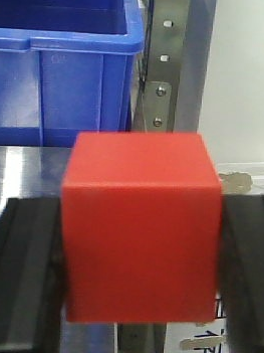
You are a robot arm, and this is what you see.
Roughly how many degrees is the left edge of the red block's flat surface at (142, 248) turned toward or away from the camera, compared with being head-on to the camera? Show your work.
Normal (right, down, forward): x=0.07, y=0.45, z=-0.89
Result: Toward by 6 degrees.
